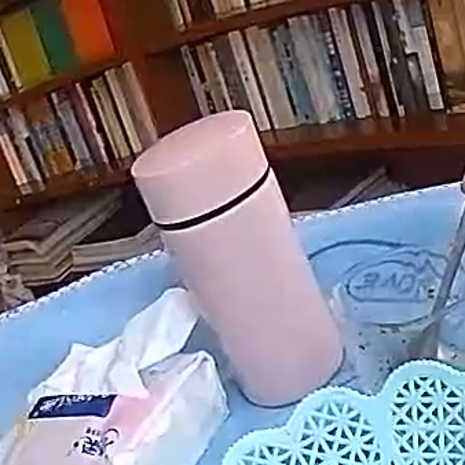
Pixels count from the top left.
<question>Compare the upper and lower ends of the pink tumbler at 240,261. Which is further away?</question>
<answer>the lower end</answer>
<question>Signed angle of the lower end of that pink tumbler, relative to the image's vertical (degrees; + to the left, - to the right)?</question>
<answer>-23</answer>
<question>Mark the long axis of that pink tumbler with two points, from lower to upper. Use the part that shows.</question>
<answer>301,397 and 185,125</answer>
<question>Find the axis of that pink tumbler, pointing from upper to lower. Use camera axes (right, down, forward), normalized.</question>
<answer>[0.38, 0.83, 0.41]</answer>
